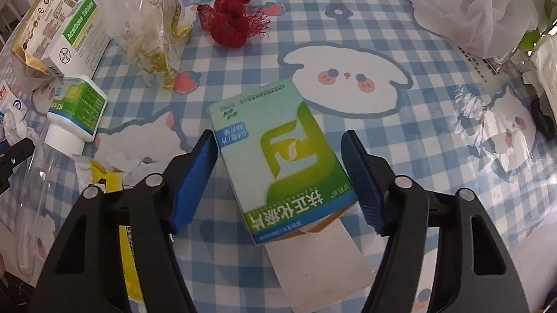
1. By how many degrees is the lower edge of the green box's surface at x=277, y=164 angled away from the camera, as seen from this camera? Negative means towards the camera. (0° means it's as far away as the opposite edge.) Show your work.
Normal (right, down, forward): (-0.05, -0.31, -0.95)
Result: -16
